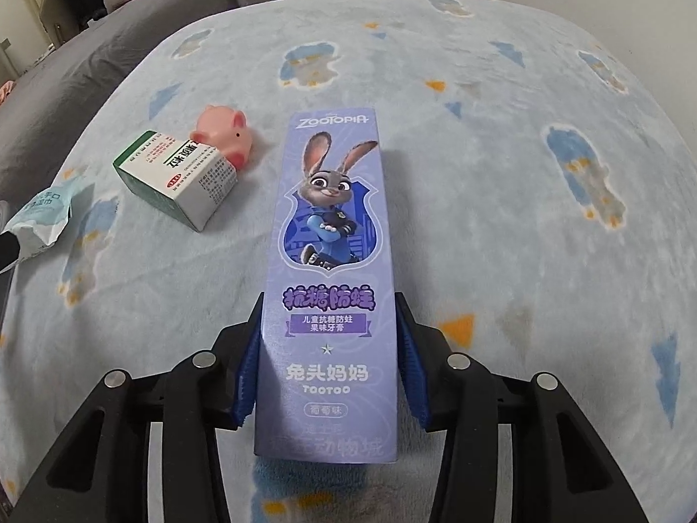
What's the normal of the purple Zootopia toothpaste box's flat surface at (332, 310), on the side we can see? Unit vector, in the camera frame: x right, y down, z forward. [-0.06, -0.43, -0.90]
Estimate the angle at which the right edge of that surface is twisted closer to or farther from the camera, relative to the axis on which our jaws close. 6° closer to the camera
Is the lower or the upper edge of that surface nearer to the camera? the lower edge
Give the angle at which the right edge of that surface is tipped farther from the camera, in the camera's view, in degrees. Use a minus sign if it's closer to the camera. -6
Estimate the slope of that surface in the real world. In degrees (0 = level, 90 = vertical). 1°
